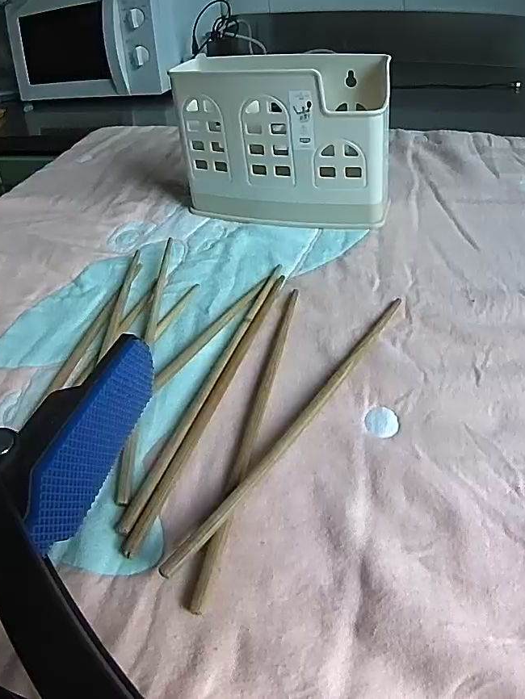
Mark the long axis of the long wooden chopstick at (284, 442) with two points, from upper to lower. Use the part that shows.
(400, 299) and (163, 575)
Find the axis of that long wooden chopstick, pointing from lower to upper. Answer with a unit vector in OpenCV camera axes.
[0.61, -0.60, 0.52]
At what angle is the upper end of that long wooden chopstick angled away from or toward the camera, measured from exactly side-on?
29 degrees away from the camera
